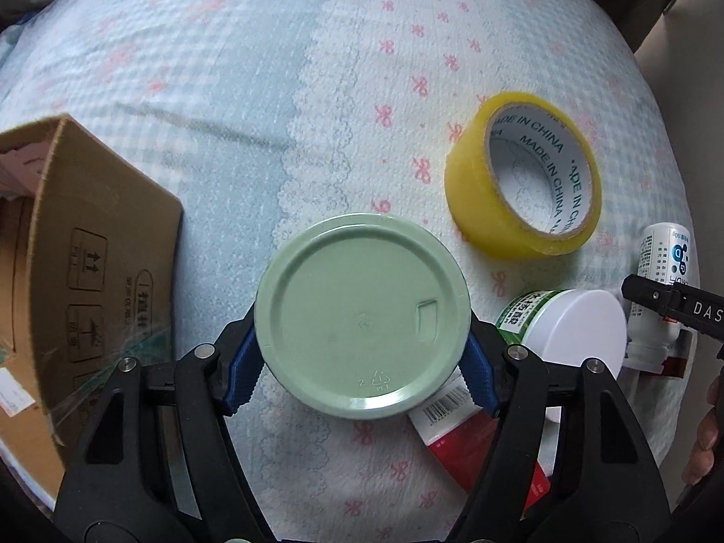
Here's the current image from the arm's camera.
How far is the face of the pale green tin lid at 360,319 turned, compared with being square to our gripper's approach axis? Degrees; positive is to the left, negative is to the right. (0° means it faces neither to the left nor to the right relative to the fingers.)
-4

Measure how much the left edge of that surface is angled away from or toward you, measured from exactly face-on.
4° toward

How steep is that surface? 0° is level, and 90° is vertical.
1°

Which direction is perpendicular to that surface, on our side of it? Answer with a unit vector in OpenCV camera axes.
[0.07, -0.02, -1.00]

